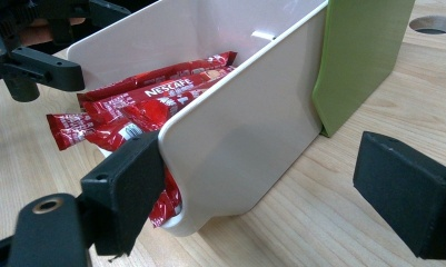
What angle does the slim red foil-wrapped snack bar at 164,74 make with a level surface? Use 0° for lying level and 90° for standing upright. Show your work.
Ends: right 236,55; left 83,96
Axis, left to right (right, down, forward): x=0.83, y=-0.36, z=0.41
Up: x=-0.23, y=-0.68, z=-0.70
Result: 14 degrees
